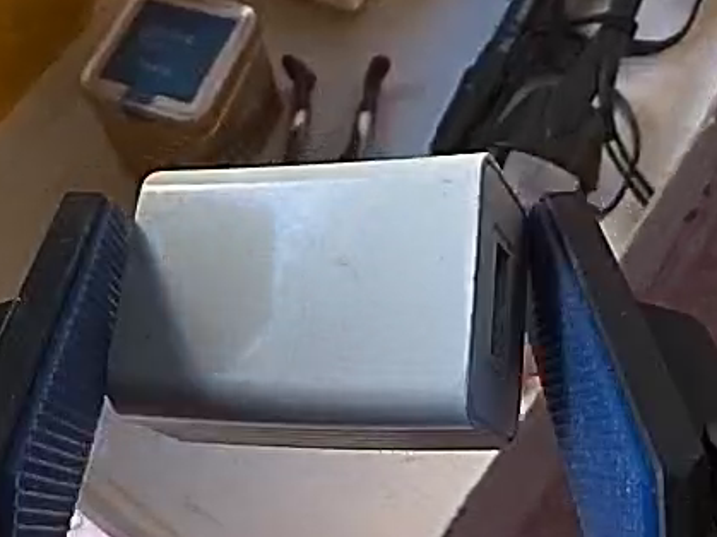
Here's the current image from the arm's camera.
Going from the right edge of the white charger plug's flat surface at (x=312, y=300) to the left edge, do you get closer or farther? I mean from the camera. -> farther
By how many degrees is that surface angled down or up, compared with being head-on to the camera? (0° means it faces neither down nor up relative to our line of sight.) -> up by 11 degrees
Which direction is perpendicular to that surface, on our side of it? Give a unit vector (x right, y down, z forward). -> x=-0.30, y=-0.21, z=-0.93
